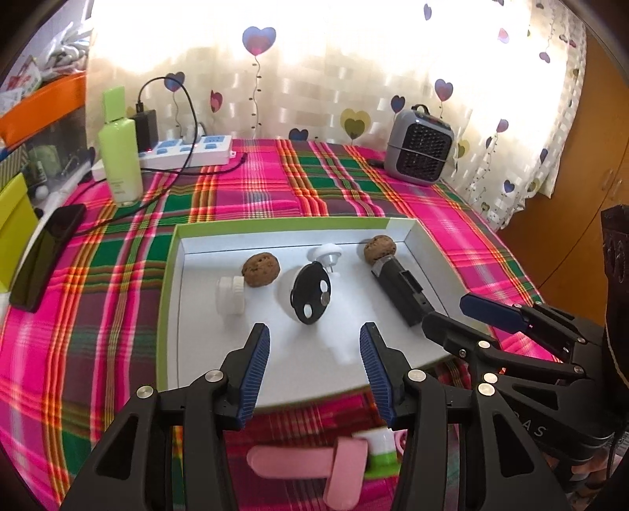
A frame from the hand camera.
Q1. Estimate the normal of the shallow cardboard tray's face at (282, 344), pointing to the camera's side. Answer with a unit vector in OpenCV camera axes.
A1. (0.18, -0.68, -0.71)

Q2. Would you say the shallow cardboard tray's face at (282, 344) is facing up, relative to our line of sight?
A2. Yes.

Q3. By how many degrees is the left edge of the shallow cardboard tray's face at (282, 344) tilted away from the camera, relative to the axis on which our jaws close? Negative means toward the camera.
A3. -10

